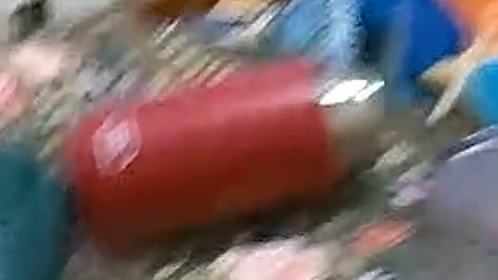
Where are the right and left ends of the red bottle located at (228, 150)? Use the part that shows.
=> (387, 113) and (71, 195)
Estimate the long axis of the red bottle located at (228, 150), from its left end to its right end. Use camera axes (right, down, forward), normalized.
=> (0.97, -0.23, 0.08)
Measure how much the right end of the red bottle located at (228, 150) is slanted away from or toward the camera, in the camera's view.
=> away by 3°
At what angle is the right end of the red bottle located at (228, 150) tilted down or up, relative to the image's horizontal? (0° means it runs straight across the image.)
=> up by 15°
